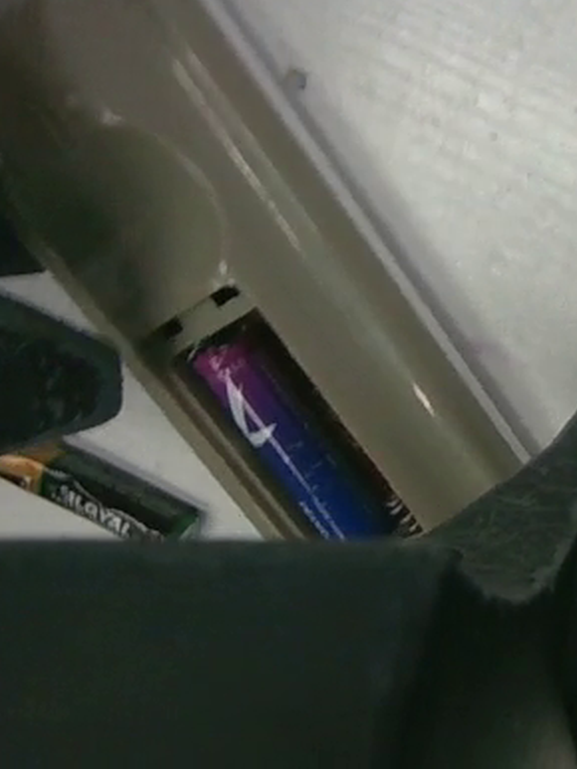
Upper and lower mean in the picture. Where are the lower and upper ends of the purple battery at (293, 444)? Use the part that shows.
(370, 552) and (215, 334)

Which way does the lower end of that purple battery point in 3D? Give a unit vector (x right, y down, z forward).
[0.55, 0.83, 0.06]

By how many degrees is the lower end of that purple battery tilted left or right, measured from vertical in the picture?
35° right

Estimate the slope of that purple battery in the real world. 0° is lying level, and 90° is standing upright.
3°

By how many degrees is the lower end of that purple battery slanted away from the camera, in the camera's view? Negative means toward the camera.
7

